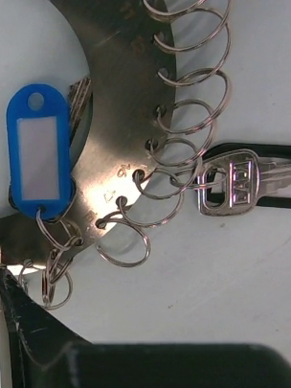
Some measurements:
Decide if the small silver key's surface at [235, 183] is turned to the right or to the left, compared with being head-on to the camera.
right
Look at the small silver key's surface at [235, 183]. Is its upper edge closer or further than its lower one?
closer
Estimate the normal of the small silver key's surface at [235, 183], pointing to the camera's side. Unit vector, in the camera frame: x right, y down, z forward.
(0.11, 0.32, -0.94)
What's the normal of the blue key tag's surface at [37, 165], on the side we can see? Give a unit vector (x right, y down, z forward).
(0.21, 0.24, -0.95)
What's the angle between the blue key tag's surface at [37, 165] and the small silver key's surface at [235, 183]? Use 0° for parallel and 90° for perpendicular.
8°
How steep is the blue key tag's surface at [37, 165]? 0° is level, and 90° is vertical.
5°
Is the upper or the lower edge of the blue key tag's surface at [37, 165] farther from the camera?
lower
